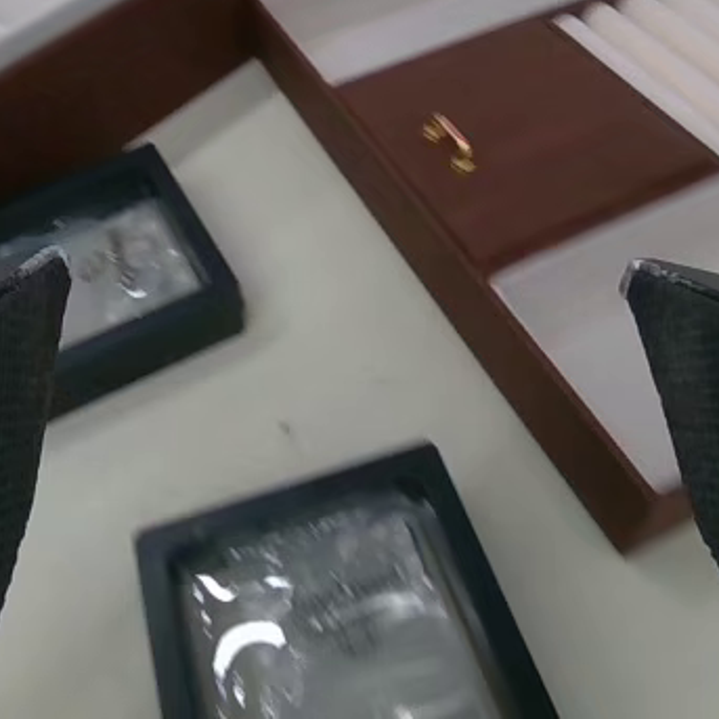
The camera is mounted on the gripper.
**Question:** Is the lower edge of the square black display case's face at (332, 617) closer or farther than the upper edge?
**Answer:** closer

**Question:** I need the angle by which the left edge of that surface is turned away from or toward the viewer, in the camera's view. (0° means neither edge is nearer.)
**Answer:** away from the viewer by 3 deg

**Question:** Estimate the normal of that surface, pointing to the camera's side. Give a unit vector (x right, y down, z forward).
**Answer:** x=-0.03, y=-0.53, z=-0.85

